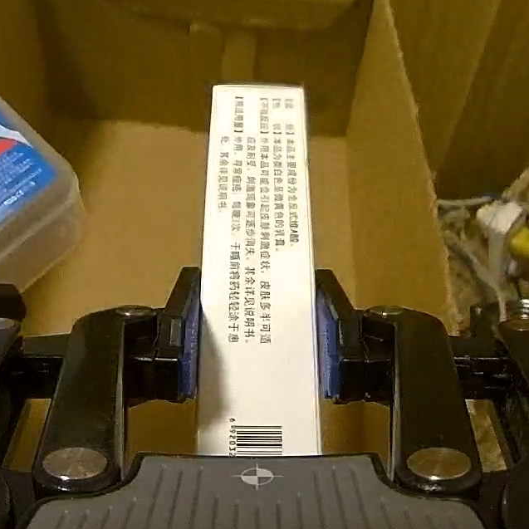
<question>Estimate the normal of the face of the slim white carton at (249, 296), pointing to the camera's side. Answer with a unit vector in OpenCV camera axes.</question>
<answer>(0.04, -0.43, -0.90)</answer>
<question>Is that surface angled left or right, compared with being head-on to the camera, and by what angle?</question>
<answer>1° right</answer>
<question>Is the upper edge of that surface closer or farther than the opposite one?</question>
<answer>Farther</answer>
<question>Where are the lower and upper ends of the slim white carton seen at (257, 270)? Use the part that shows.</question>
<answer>(259, 456) and (254, 84)</answer>
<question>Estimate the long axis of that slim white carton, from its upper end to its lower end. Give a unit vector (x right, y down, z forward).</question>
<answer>(0.02, 0.90, -0.43)</answer>
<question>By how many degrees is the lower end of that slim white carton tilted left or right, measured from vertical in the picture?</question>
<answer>1° right</answer>
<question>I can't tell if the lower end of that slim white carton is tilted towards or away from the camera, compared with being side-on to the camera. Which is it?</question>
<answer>Towards the camera</answer>
